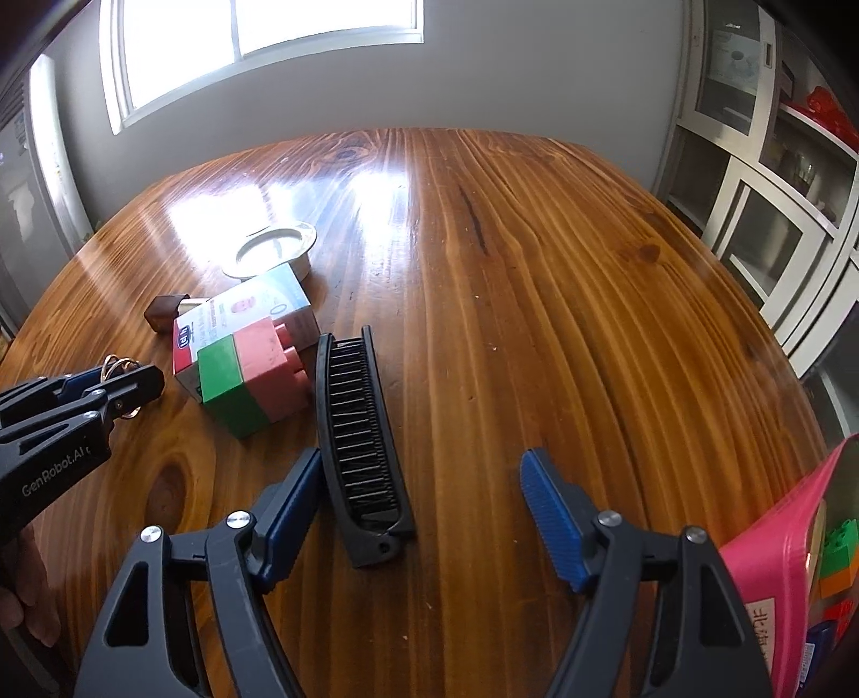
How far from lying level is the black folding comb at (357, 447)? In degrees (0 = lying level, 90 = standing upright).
4 deg

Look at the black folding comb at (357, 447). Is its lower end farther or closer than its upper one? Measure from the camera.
closer

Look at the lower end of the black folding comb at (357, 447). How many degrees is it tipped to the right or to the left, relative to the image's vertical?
10 deg right

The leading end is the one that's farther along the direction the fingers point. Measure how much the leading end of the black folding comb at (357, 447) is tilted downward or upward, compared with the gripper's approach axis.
42 deg up

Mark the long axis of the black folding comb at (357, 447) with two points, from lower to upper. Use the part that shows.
(382, 563) and (339, 328)

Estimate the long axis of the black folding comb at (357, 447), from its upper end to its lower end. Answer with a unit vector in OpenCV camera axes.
x=0.26, y=0.78, z=-0.57

